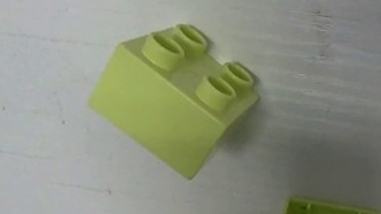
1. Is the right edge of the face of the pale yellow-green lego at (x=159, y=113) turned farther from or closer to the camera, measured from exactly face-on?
closer
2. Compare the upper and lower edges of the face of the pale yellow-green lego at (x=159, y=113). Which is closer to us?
upper
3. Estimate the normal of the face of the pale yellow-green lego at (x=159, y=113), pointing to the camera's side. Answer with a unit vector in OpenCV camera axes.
[-0.37, 0.23, -0.90]
